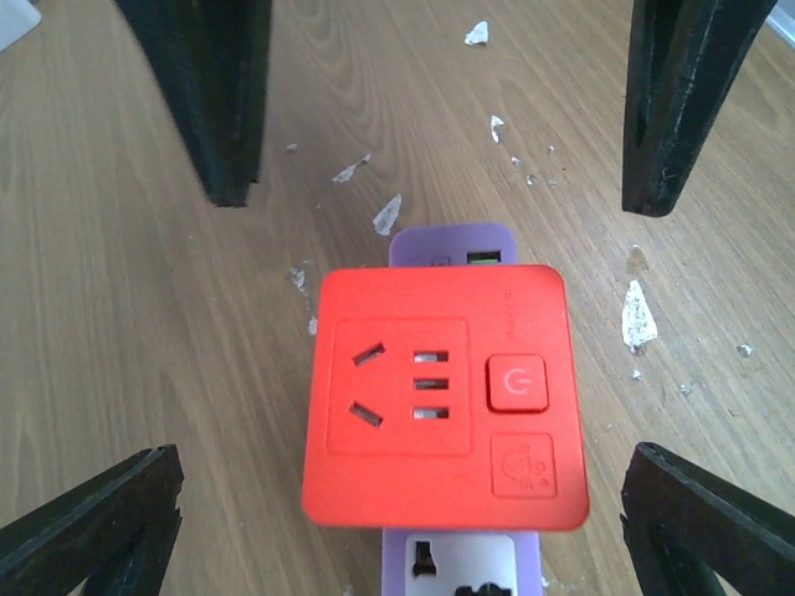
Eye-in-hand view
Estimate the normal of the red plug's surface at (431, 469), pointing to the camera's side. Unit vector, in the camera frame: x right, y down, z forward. (-0.11, -0.39, -0.91)
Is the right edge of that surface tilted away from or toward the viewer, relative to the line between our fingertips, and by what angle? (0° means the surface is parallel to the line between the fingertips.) 6° toward
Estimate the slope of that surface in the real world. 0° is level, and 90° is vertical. 3°
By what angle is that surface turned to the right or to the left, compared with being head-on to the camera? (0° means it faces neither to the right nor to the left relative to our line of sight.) 3° left
